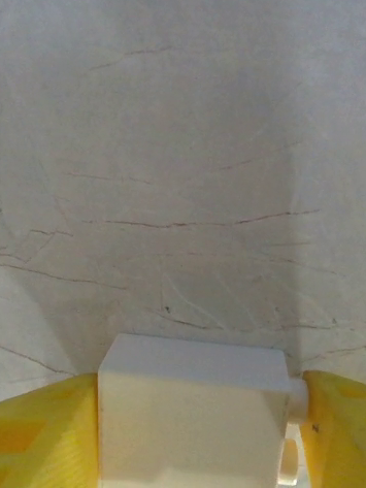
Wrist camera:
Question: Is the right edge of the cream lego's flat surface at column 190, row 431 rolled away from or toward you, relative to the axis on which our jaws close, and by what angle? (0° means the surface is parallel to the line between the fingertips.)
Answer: Toward me by 3°

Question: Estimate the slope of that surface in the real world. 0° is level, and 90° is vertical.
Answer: 4°

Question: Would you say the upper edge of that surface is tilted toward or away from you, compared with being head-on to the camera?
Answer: Toward me

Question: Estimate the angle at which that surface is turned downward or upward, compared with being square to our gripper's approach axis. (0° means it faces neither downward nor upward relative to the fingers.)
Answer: Upward by 14°

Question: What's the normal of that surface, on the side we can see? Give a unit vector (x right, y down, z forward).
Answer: (-0.10, 0.22, -0.97)

